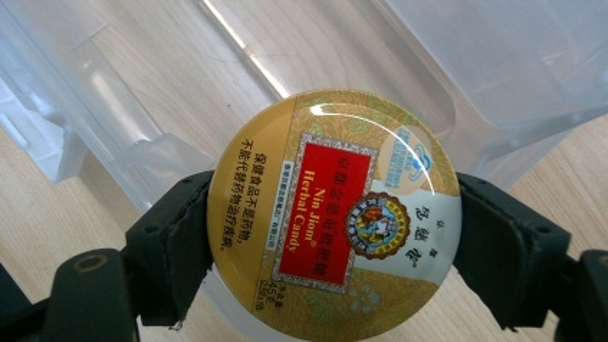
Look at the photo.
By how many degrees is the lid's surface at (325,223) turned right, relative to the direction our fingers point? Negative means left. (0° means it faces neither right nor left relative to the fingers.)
-2
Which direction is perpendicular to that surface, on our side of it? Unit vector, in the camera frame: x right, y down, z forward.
(-0.02, 0.03, -1.00)
